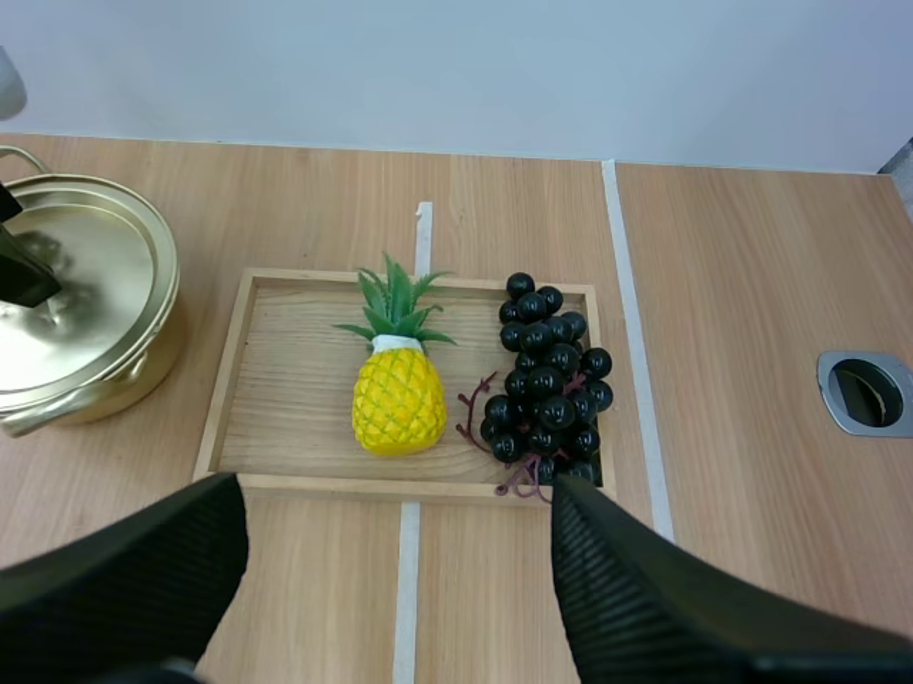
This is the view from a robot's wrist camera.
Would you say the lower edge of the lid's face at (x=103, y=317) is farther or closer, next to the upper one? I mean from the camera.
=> closer
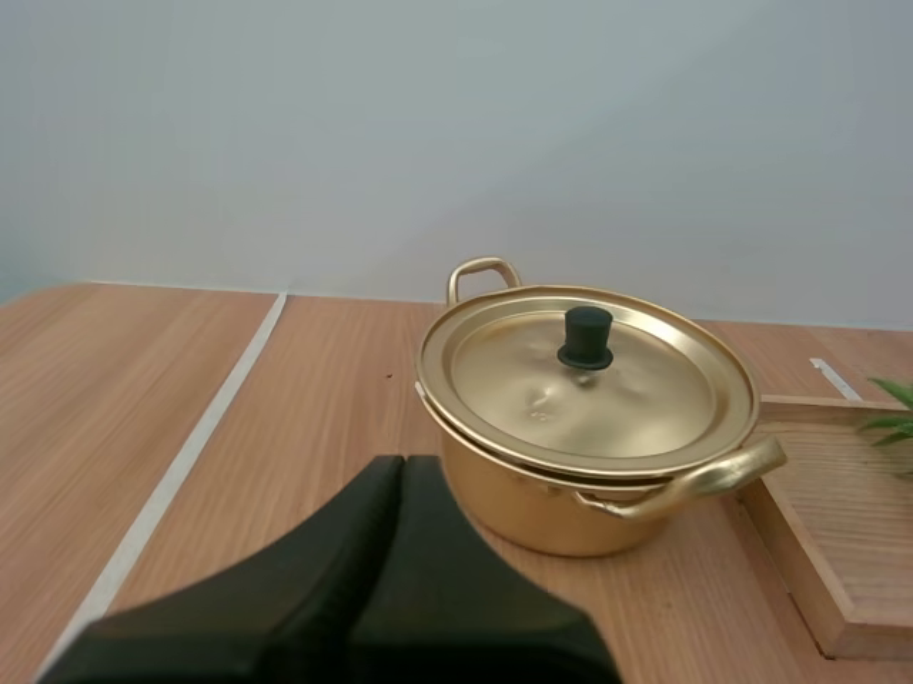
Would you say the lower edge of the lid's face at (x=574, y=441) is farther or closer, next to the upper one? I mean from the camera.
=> closer
